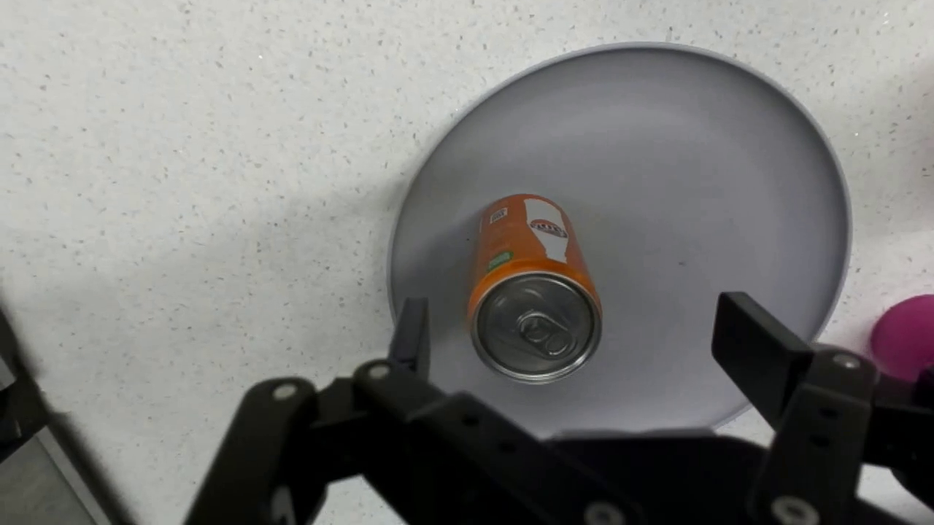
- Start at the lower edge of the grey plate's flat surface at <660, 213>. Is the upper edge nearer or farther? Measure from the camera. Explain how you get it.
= Normal (right, down, forward): x=-0.02, y=0.42, z=-0.91
Result: Nearer
